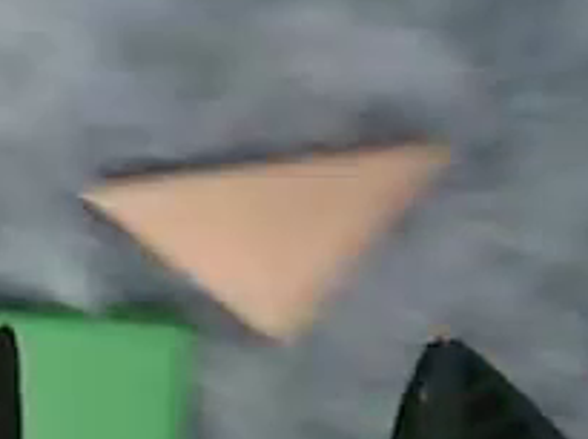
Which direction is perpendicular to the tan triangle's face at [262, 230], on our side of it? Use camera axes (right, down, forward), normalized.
[0.14, 0.20, -0.97]
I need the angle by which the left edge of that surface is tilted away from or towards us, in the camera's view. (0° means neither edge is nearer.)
7° towards us
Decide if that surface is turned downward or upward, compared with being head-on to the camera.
Downward
